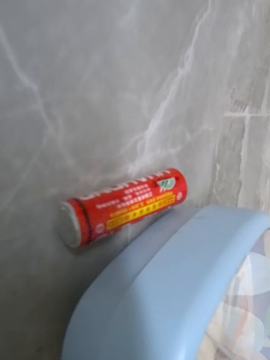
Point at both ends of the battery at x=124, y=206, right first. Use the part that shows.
x=186, y=180 and x=59, y=233
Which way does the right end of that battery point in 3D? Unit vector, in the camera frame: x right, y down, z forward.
[0.73, -0.24, 0.64]
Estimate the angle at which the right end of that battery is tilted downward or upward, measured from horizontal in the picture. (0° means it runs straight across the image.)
23 degrees upward
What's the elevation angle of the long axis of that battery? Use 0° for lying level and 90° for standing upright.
0 degrees
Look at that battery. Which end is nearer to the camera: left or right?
the left end
